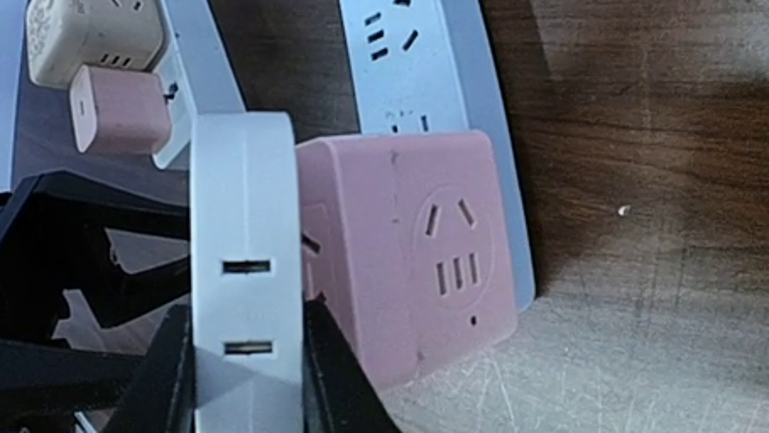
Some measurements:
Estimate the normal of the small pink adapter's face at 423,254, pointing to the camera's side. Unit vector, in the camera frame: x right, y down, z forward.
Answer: (0.71, -0.10, -0.70)
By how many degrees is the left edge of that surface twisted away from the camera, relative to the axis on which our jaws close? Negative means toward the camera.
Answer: -32
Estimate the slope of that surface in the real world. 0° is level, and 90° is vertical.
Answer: 85°
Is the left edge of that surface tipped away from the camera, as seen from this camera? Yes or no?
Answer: No
